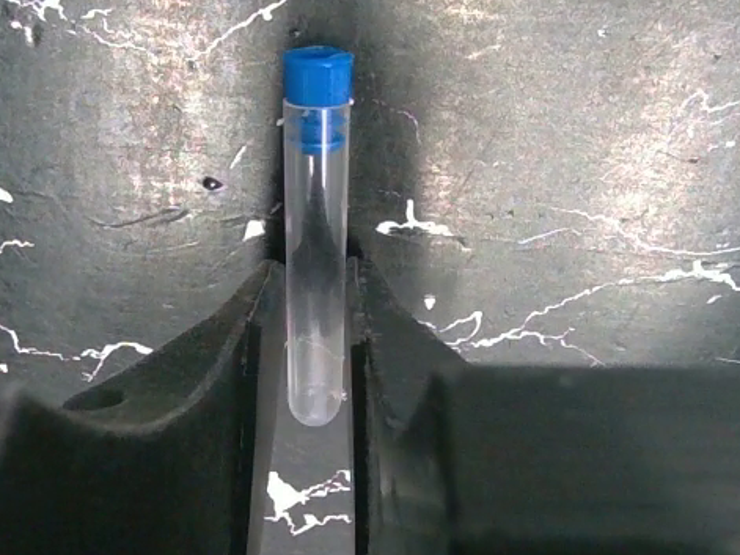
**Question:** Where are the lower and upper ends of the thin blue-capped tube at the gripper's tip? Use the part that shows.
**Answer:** (x=316, y=425) and (x=320, y=46)

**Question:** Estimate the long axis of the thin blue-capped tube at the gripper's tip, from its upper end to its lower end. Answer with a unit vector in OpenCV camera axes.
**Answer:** x=-0.04, y=0.85, z=0.53

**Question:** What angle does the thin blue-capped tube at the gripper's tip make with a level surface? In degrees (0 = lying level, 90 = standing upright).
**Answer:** 4 degrees

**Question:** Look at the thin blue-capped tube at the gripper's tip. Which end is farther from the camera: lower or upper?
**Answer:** lower

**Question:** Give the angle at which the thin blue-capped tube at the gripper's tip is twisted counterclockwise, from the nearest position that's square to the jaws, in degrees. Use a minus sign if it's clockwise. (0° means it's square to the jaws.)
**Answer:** -2

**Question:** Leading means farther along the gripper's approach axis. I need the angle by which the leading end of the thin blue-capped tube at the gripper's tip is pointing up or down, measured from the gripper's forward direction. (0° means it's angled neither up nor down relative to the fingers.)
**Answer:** up by 65 degrees

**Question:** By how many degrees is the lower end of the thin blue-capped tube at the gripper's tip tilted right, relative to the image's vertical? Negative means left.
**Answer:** -1

